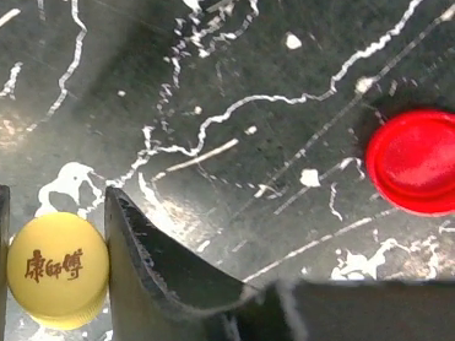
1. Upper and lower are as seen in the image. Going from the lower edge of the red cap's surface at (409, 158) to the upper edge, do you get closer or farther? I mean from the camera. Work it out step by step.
Normal (right, down, forward): [-0.16, 0.28, -0.95]
Result: closer
